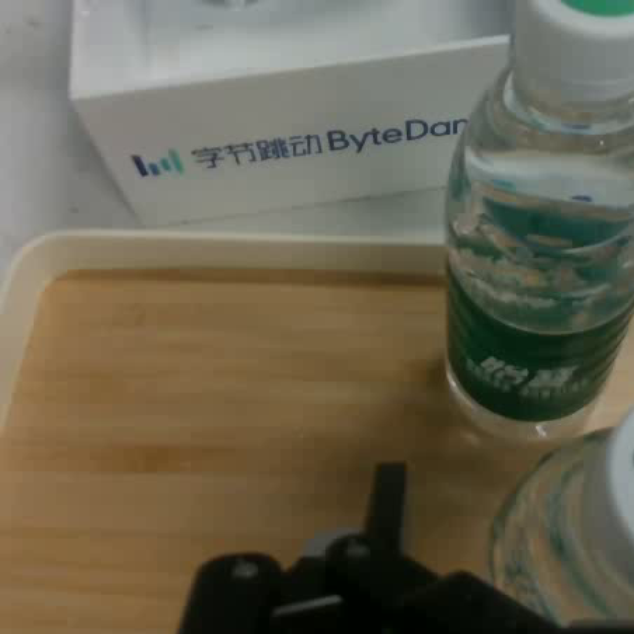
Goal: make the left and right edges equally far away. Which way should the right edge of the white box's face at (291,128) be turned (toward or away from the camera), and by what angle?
turn it 6 degrees toward the camera

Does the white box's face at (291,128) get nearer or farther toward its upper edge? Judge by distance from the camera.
nearer

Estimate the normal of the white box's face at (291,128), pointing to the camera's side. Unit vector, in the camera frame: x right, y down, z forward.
[0.11, 0.86, -0.50]

